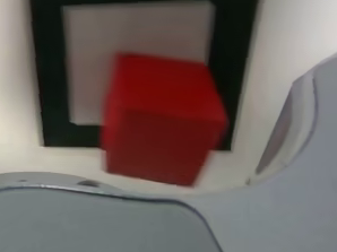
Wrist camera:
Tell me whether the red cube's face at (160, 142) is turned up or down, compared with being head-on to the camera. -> Down.
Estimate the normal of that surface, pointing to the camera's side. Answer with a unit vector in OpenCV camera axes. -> x=0.10, y=0.69, z=-0.71
